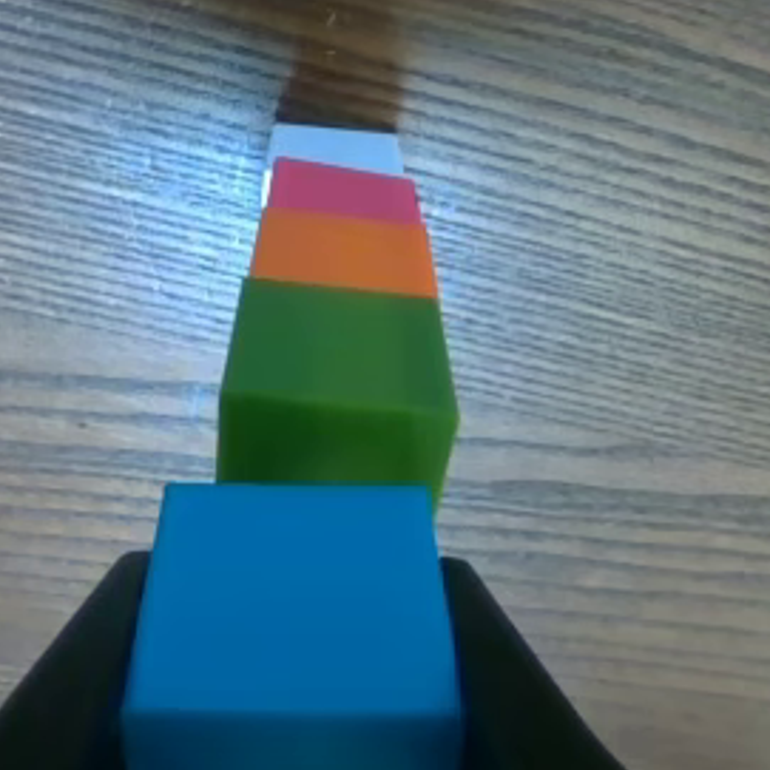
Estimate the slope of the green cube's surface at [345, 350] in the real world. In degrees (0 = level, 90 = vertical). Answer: 88 degrees
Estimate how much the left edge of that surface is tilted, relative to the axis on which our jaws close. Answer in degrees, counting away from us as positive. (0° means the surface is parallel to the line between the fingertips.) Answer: -4
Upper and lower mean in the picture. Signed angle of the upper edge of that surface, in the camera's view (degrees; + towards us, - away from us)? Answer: -57
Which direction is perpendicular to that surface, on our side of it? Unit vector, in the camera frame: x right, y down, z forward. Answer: (0.14, -0.82, -0.56)
